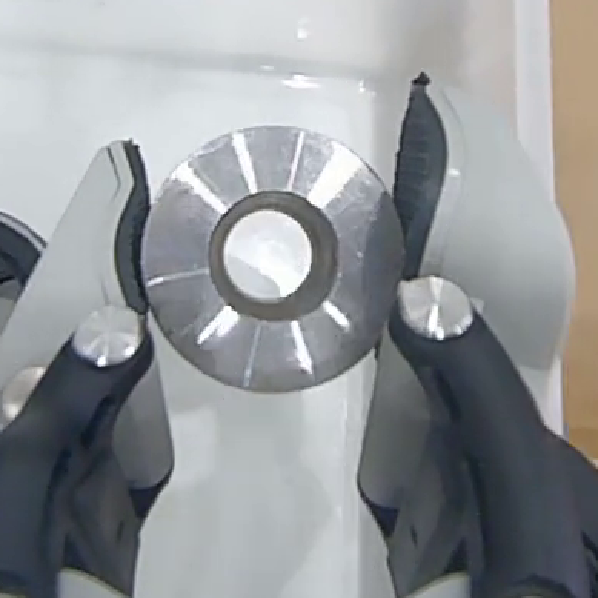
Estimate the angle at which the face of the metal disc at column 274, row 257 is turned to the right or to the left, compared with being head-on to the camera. 1 deg right
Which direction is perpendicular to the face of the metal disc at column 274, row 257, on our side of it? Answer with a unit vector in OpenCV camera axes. (0.05, 0.01, -1.00)
